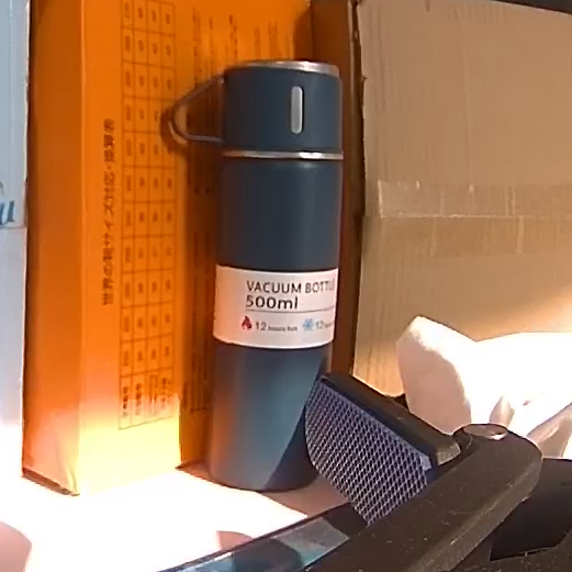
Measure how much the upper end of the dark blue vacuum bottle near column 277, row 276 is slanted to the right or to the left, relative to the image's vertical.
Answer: right by 5 degrees
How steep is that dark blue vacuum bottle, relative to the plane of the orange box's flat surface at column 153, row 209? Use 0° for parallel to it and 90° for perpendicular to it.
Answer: 4 degrees
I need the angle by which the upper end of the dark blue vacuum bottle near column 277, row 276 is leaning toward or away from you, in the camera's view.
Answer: toward by 7 degrees
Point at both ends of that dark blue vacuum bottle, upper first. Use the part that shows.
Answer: column 291, row 61 and column 251, row 489
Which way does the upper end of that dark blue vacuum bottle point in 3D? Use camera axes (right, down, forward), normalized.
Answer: [0.09, -0.99, -0.12]
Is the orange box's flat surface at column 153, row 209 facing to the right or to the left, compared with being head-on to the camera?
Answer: right
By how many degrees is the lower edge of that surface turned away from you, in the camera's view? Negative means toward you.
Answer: 1
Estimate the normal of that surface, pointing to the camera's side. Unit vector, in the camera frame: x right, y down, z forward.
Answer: [0.80, 0.08, -0.60]
